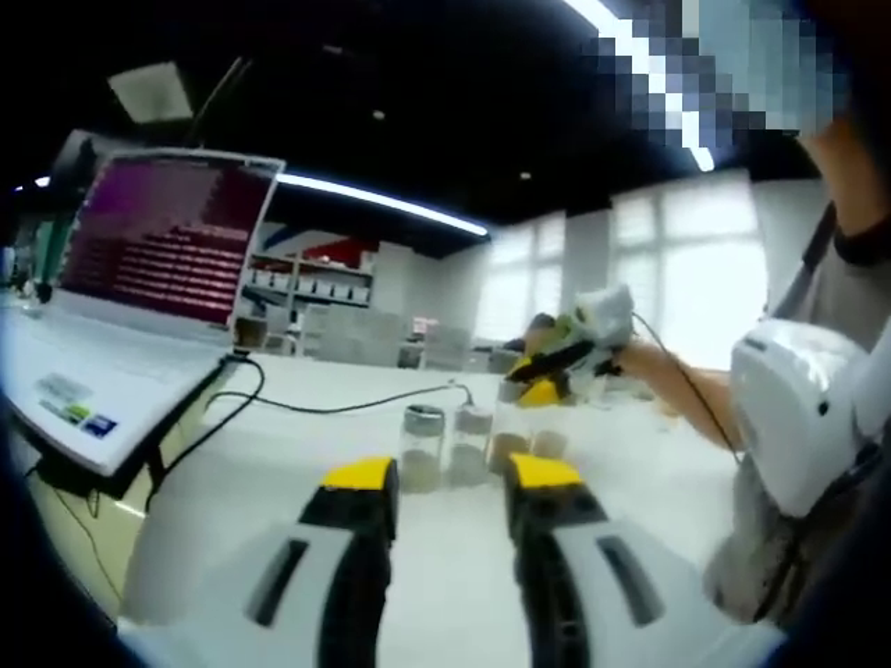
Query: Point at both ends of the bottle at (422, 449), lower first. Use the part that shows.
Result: (417, 493) and (426, 406)
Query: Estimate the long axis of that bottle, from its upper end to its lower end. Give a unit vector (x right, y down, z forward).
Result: x=-0.12, y=0.99, z=0.00
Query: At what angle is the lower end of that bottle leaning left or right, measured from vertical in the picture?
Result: left by 6°
